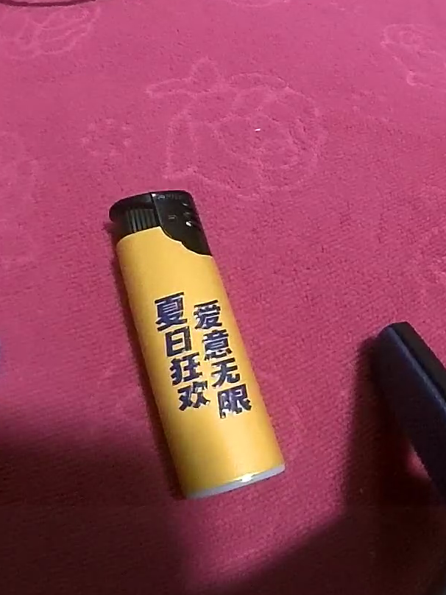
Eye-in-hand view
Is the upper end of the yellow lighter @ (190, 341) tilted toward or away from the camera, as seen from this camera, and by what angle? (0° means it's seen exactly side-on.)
Away by 18 deg
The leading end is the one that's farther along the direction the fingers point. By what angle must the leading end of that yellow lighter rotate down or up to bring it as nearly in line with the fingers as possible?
Turn it down by 41 deg
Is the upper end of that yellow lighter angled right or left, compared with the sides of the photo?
Left
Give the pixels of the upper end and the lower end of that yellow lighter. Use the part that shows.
(147, 192) and (236, 488)
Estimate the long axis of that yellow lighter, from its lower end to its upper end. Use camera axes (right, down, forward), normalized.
(-0.30, -0.89, 0.34)
